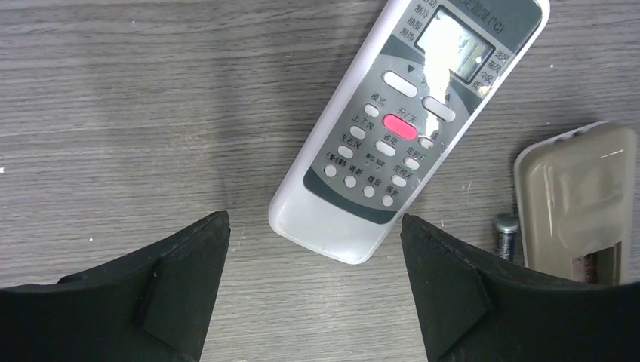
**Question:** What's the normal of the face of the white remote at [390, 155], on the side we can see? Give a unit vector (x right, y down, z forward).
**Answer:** [0.06, 0.41, -0.91]

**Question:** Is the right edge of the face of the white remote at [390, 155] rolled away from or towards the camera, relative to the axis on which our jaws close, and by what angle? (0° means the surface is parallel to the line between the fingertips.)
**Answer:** 3° away.

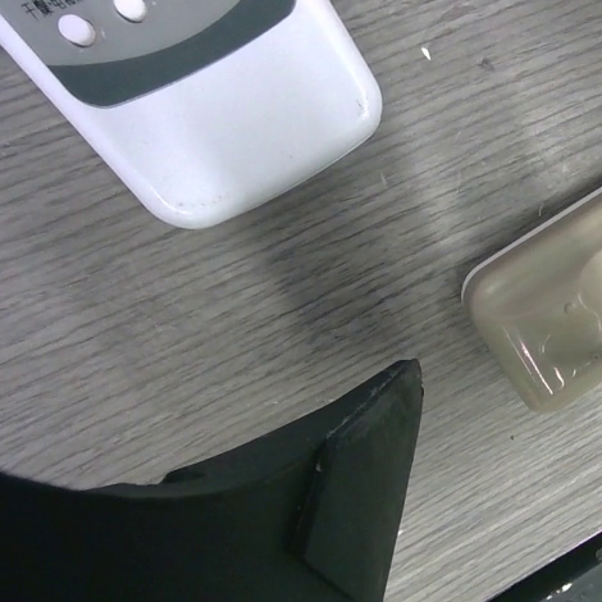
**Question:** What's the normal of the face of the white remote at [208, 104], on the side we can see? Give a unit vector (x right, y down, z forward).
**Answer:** [0.00, 0.33, -0.94]

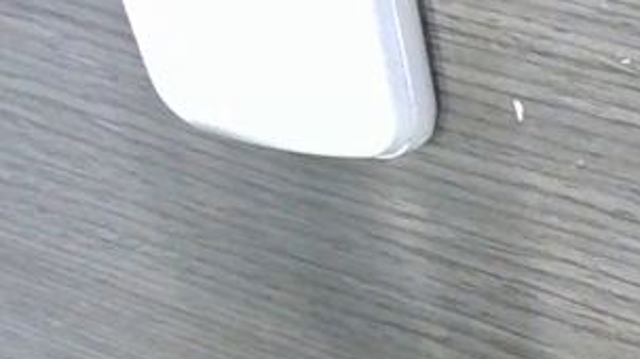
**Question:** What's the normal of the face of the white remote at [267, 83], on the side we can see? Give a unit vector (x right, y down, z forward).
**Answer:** [-0.72, 0.30, -0.63]

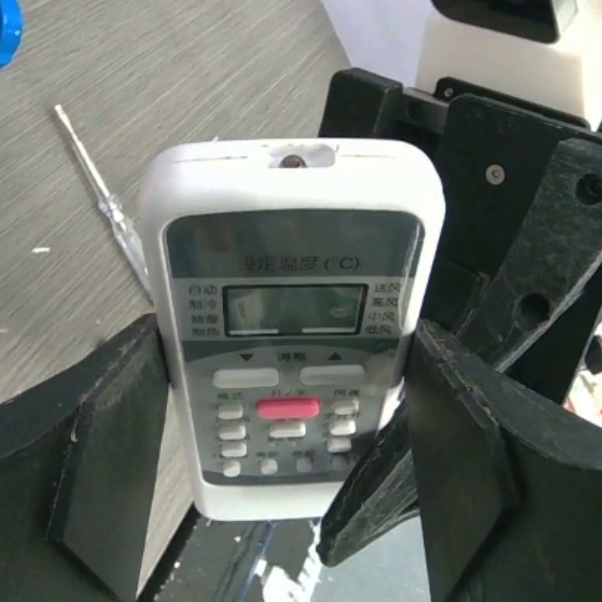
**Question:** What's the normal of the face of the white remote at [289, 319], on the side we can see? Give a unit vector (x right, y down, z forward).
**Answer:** [0.08, 0.72, -0.69]

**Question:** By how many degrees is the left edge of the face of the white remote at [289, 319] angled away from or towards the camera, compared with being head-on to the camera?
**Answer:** 6° towards.

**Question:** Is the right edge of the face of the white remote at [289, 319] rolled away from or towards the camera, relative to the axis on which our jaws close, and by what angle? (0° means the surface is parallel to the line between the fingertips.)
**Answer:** 4° away.

